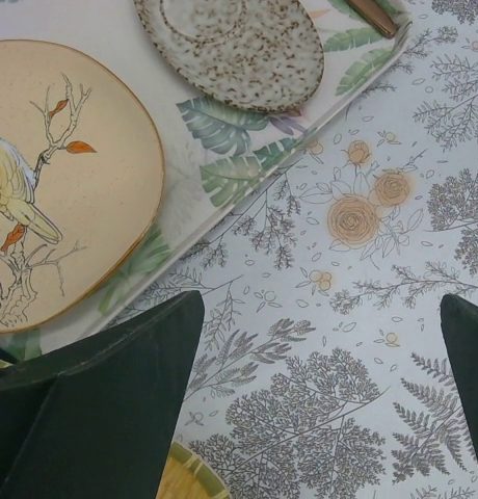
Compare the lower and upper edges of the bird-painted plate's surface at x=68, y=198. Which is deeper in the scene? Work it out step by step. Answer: Normal (right, down, forward): (-0.19, -0.17, -0.97)
Result: Upper
